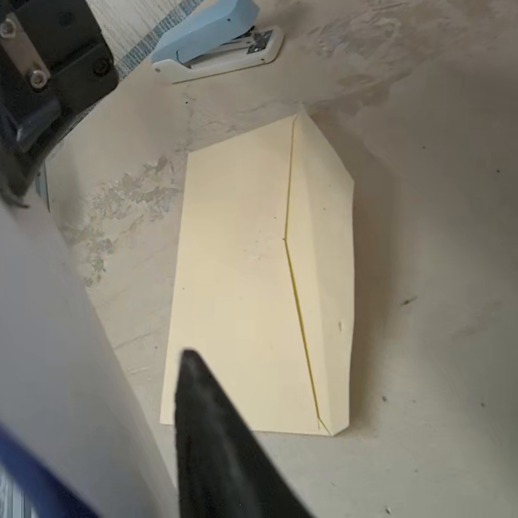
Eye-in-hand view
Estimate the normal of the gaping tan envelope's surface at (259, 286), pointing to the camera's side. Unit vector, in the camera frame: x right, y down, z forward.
x=-0.47, y=-0.46, z=-0.76
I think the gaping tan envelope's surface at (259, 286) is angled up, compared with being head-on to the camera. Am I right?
yes
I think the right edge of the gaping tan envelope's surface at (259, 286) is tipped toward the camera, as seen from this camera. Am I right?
yes
